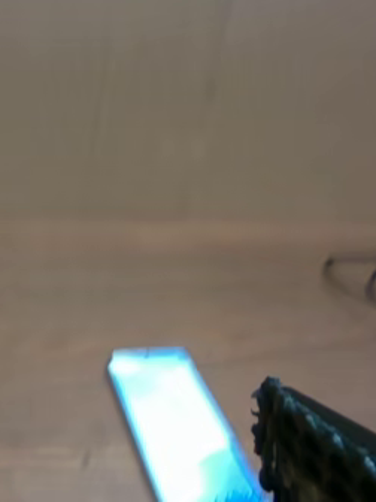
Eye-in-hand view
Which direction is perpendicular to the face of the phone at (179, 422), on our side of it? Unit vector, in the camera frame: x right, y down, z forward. x=0.21, y=-0.83, z=-0.51
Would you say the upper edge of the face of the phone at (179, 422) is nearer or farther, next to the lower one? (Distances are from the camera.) Farther.
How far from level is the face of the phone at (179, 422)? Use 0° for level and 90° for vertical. 1°.
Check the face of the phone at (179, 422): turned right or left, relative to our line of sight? Right.
